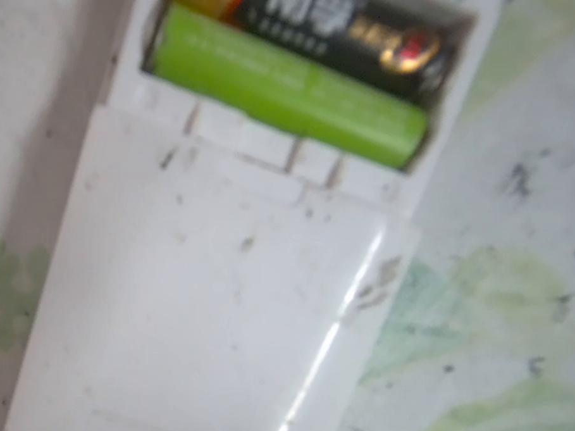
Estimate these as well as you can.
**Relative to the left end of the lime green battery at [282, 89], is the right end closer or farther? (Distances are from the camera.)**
Farther.

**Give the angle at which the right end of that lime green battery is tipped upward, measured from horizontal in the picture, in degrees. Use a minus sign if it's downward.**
-23

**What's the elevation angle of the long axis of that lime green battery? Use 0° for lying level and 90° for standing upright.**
1°.

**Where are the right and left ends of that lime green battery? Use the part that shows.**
[418, 146] and [157, 36]

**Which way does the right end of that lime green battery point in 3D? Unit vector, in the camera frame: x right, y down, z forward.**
x=0.87, y=0.40, z=0.30

